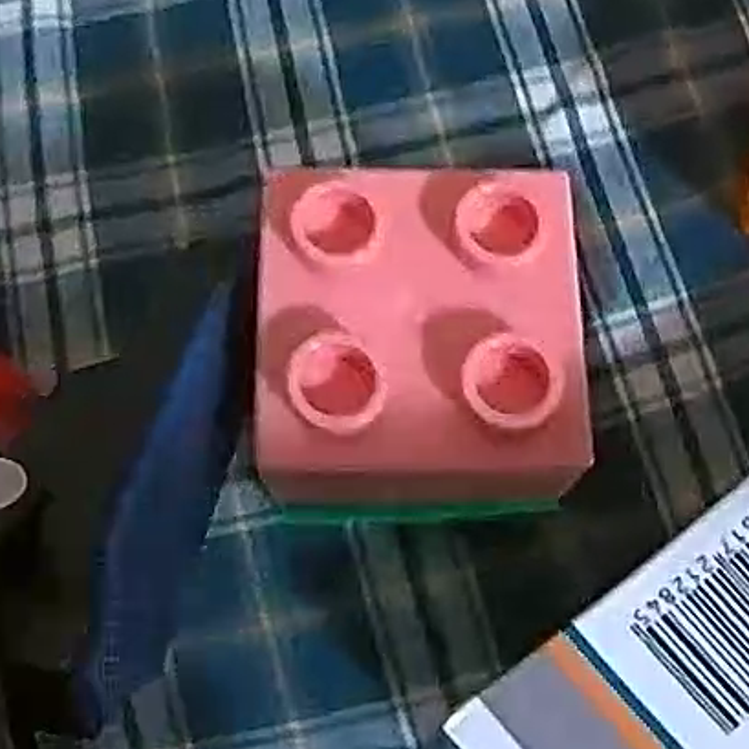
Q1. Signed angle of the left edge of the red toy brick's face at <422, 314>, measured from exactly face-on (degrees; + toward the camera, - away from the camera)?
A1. -1

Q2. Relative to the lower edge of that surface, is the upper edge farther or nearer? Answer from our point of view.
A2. farther

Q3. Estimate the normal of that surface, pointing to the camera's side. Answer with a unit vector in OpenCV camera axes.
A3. (-0.06, -0.17, -0.98)

